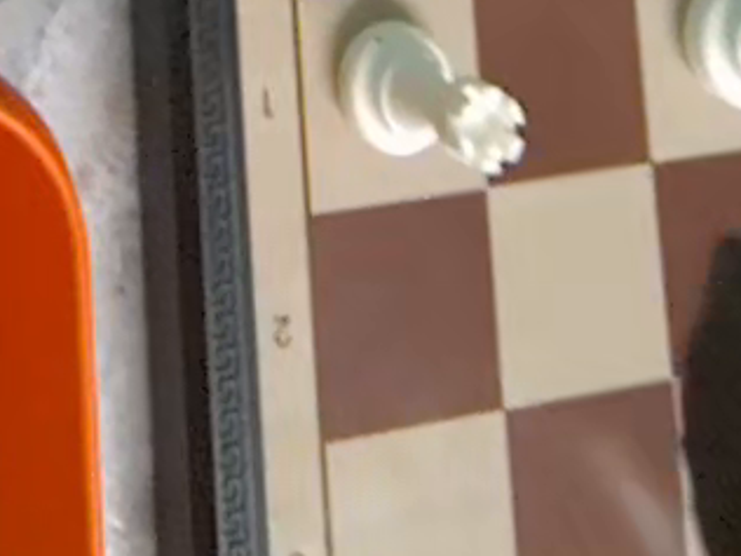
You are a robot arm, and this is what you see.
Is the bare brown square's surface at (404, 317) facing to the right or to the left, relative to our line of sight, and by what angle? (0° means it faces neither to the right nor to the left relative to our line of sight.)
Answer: To the right by 32 deg
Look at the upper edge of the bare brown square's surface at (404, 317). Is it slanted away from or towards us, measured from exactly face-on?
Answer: Towards us
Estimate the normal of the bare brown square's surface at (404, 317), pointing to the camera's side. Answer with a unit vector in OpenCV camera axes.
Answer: (0.49, 0.28, -0.83)
